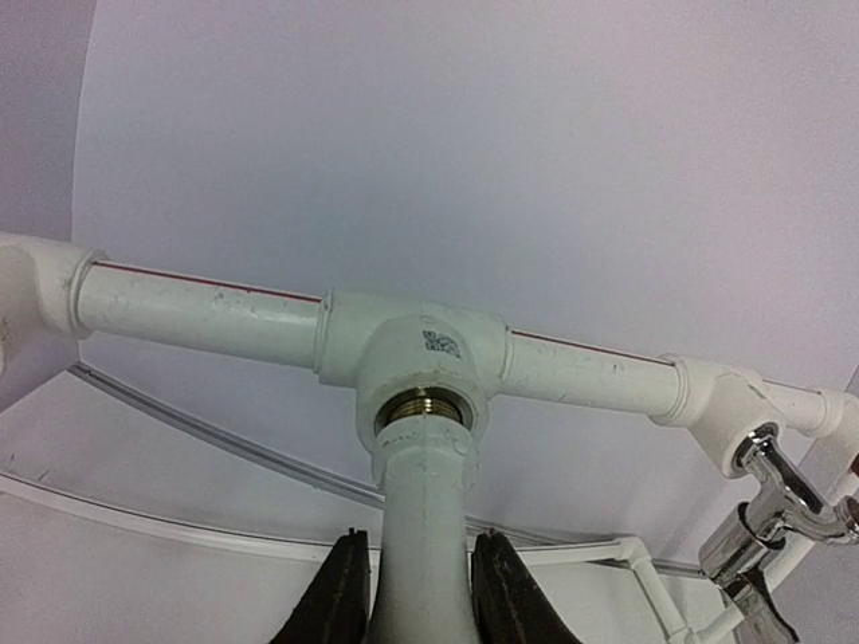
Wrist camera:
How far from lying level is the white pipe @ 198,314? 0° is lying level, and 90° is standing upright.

1°.

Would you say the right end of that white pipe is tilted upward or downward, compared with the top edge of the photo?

Down.

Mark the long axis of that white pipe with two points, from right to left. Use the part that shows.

317,335 and 80,291

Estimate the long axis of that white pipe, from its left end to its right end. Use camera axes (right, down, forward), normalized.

[0.97, 0.17, 0.17]

